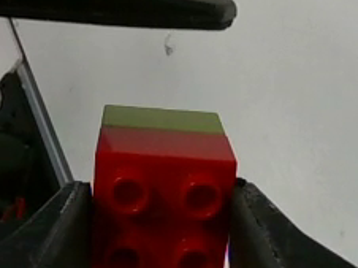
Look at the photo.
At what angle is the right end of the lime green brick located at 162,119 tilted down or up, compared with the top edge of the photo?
4° down
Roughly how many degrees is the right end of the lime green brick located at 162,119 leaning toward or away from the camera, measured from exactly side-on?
4° away from the camera
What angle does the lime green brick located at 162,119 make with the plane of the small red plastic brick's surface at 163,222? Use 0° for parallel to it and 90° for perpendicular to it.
0°
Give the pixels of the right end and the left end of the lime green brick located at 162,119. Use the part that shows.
223,124 and 102,115
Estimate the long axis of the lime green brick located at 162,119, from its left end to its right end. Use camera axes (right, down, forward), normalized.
x=0.99, y=0.07, z=0.09
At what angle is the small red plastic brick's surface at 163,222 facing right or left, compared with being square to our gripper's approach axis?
4° right
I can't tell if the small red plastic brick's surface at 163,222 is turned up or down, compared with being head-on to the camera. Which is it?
down
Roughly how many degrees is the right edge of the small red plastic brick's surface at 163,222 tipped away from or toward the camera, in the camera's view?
3° away from the camera
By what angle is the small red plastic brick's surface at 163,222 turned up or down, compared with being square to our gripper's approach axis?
38° up
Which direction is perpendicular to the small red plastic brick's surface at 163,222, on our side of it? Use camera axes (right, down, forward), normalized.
x=0.07, y=0.23, z=-0.97
